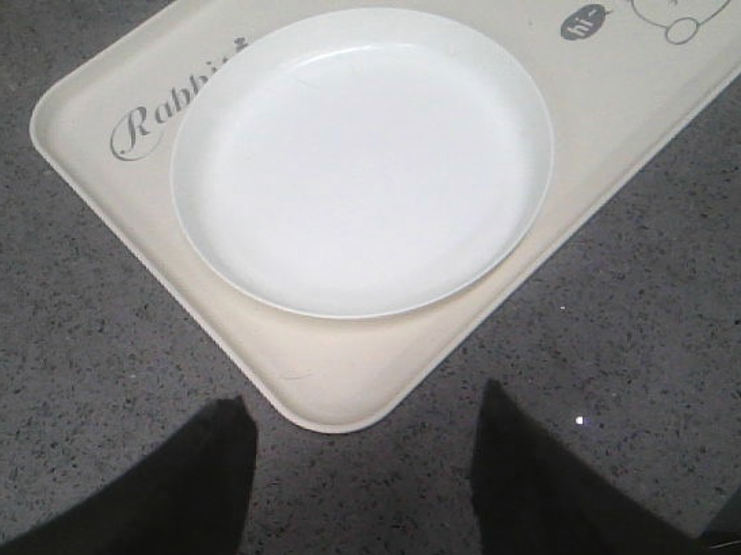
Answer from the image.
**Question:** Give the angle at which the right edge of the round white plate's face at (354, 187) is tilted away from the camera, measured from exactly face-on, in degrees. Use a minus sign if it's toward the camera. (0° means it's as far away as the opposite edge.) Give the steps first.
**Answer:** Normal (right, down, forward): (-0.09, -0.47, -0.88)
Result: -8

